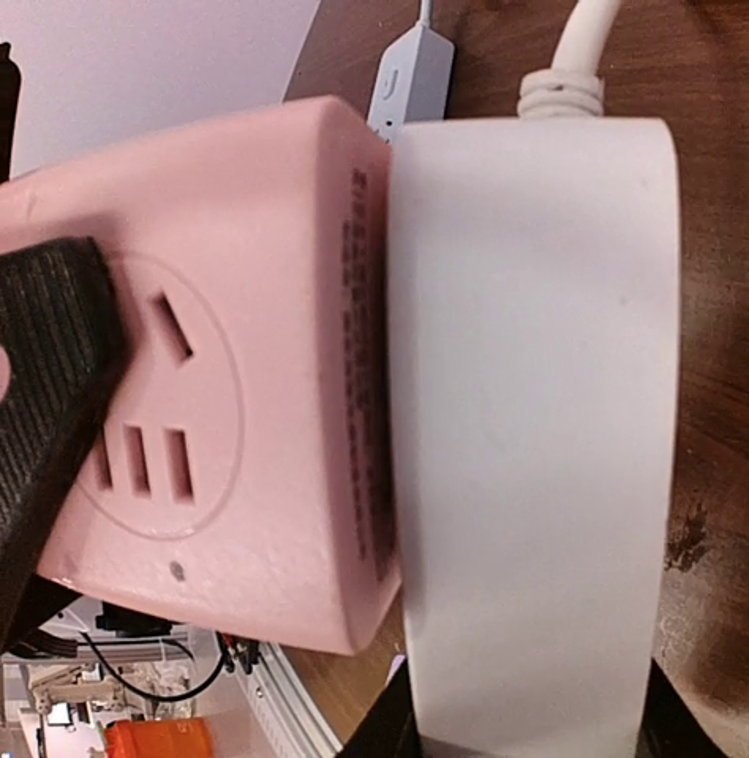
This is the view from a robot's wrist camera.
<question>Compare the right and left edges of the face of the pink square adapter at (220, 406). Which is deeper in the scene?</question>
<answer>the left edge</answer>
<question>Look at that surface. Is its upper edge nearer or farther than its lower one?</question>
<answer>nearer</answer>
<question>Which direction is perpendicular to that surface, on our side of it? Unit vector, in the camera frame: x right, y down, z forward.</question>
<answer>(-0.22, 0.18, -0.96)</answer>
